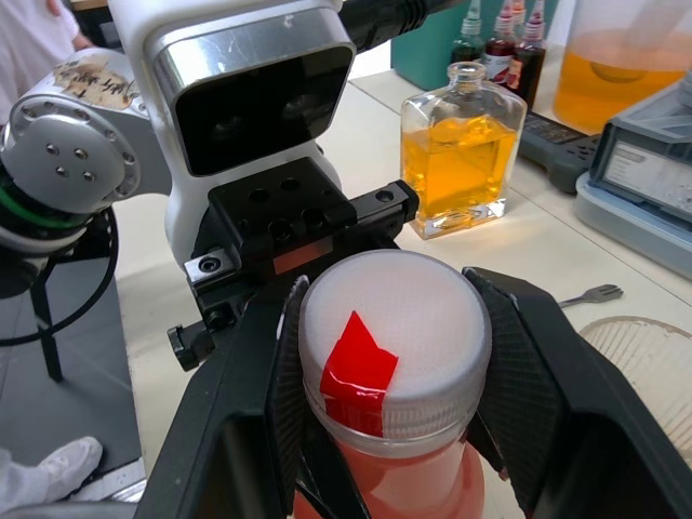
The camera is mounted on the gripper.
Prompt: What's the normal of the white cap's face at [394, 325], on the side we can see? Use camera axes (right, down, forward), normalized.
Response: (-0.09, -0.75, -0.65)

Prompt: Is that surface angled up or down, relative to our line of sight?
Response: up

